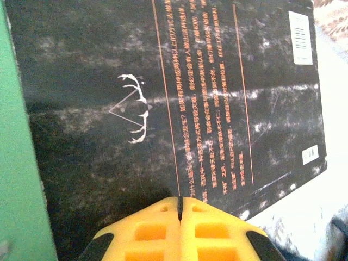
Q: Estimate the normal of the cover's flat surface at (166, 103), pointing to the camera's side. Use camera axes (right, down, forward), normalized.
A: [0.54, 0.00, -0.84]
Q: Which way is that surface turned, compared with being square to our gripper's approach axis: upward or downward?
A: upward
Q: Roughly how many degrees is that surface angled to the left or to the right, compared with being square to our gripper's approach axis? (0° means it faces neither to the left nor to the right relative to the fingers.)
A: 37 degrees to the right
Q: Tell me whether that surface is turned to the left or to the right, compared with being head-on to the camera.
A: to the right
